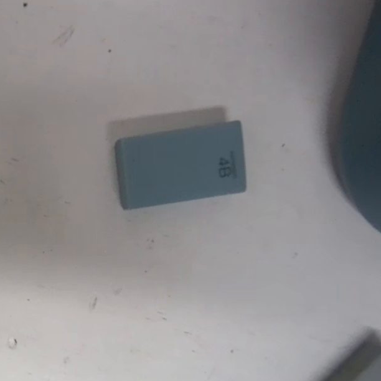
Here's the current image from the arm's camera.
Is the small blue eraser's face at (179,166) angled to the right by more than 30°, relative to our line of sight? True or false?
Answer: False.
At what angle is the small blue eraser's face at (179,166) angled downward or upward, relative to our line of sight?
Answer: 7° up.
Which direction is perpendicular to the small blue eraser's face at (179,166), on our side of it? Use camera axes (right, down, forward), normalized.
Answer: x=0.38, y=-0.06, z=-0.92
